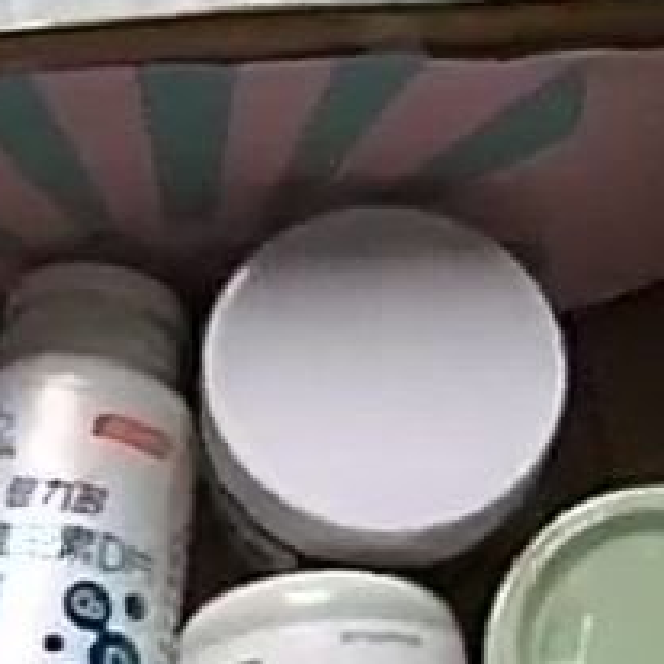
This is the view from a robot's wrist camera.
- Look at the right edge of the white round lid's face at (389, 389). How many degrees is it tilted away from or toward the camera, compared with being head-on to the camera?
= 4° away from the camera
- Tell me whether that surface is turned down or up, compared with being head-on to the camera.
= up
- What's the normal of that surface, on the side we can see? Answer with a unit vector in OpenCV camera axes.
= (0.04, -0.45, -0.89)
